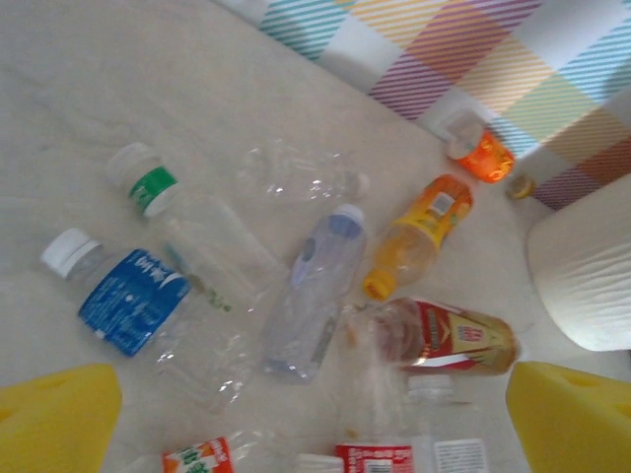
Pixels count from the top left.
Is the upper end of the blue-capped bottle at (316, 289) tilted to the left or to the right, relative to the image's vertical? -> To the right.
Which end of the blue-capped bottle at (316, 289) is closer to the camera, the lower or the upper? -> The lower end.
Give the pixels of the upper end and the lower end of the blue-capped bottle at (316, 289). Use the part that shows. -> (352, 204) and (279, 377)
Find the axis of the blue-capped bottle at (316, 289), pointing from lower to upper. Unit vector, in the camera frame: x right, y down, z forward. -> x=0.32, y=-0.67, z=0.67
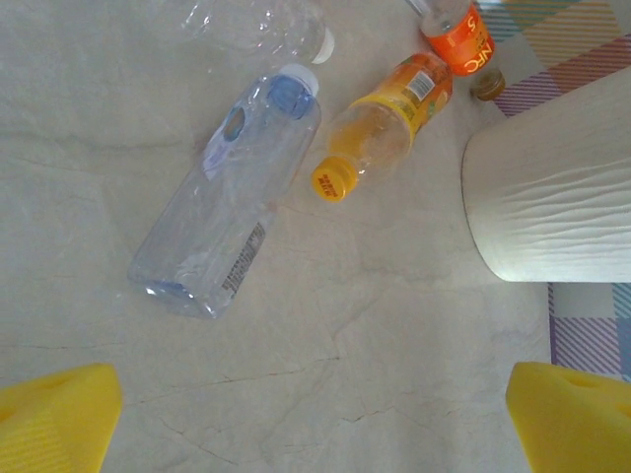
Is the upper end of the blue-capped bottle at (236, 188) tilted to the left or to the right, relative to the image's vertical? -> To the right.
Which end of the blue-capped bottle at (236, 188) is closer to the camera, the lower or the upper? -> The lower end.
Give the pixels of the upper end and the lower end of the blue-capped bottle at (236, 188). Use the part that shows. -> (306, 68) and (168, 307)
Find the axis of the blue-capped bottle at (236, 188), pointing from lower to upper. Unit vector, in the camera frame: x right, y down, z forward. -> x=0.31, y=-0.78, z=0.54
